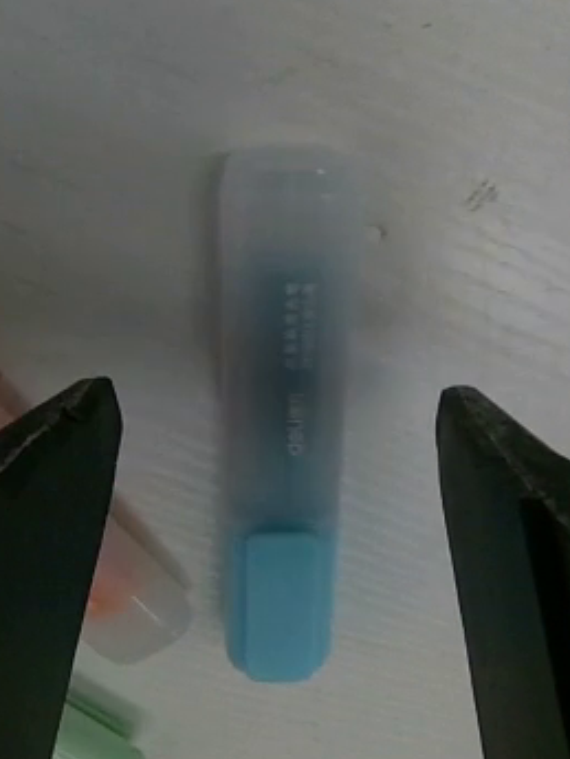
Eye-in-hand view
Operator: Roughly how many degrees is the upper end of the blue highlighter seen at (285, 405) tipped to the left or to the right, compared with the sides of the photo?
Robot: 0°
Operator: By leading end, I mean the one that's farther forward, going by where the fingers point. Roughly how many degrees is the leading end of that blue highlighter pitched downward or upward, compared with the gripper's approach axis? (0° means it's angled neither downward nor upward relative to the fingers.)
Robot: upward by 56°
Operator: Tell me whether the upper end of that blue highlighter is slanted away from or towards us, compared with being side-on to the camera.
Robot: towards us
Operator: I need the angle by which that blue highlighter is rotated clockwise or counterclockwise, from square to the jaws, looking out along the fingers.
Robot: clockwise by 1°
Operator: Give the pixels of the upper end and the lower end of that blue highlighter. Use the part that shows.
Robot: (287, 145) and (282, 681)
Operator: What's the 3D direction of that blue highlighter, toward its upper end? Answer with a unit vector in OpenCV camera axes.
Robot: (0.01, -0.93, -0.37)
